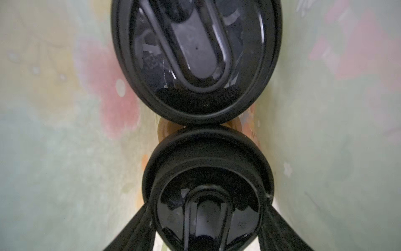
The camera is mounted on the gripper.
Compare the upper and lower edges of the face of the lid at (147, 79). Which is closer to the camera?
upper
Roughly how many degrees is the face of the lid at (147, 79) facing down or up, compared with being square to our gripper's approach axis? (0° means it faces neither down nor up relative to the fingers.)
down by 3 deg
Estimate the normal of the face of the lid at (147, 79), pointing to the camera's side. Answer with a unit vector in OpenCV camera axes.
(-0.01, 0.51, -0.86)
